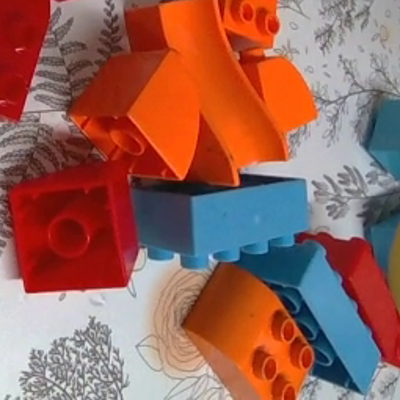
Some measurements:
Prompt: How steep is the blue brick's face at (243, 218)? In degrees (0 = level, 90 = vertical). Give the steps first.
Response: Normal (right, down, forward): (0.73, 0.10, -0.68)
Up: (0.74, 0.08, -0.67)
Result: 1°

